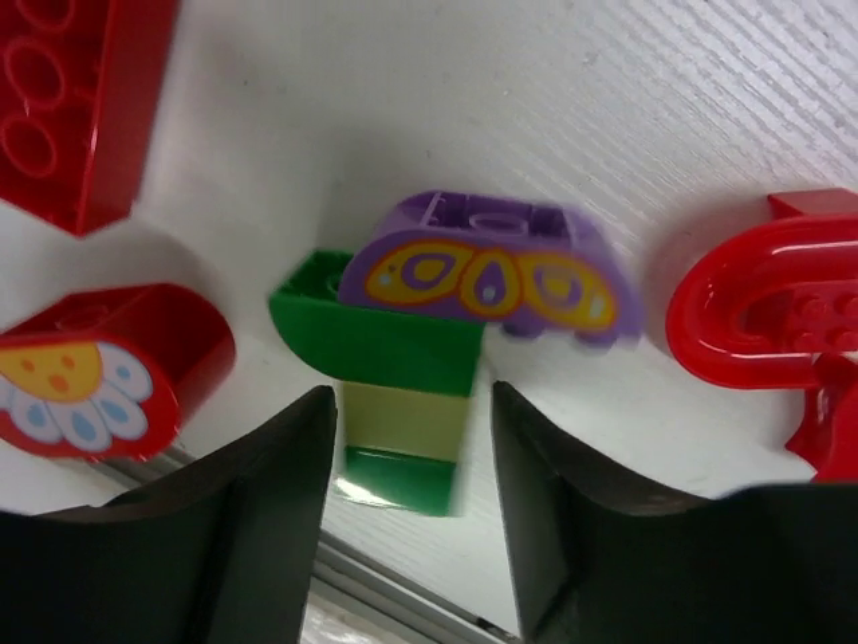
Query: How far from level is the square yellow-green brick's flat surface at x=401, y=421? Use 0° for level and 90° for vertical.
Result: 8°
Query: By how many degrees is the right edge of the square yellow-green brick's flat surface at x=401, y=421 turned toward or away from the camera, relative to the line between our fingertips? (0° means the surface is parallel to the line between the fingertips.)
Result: 5° toward the camera
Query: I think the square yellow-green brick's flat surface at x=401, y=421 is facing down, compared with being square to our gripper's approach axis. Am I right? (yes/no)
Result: no
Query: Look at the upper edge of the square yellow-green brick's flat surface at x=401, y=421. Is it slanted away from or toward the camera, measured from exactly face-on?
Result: toward the camera
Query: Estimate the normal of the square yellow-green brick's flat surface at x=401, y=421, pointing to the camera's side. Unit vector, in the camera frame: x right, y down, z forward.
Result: [-0.09, 0.57, -0.82]
